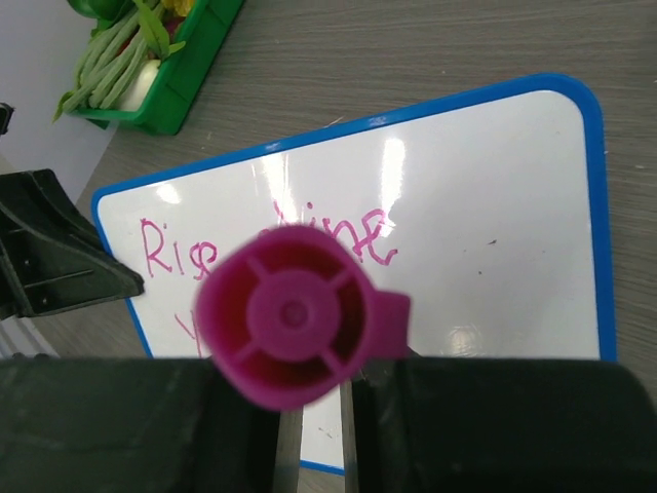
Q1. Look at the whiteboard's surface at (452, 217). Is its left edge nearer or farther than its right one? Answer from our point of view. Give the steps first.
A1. Normal (right, down, forward): [-0.46, 0.28, -0.84]
Result: Farther.

